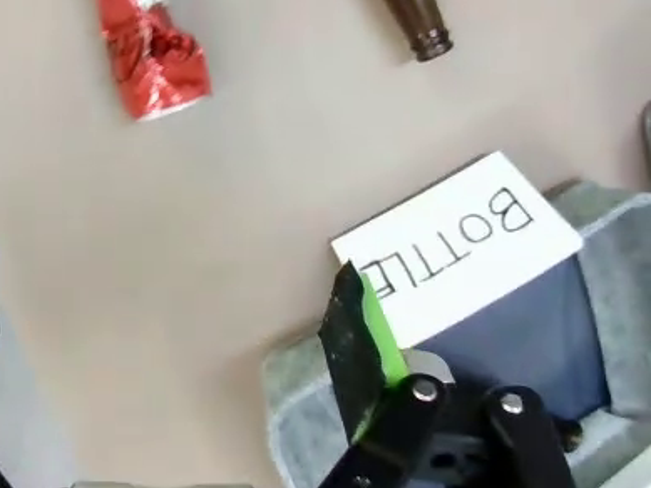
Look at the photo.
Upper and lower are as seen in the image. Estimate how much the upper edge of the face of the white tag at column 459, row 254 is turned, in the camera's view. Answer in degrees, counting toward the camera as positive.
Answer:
-37
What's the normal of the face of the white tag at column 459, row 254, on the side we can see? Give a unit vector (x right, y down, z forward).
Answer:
[-0.25, -0.62, -0.75]
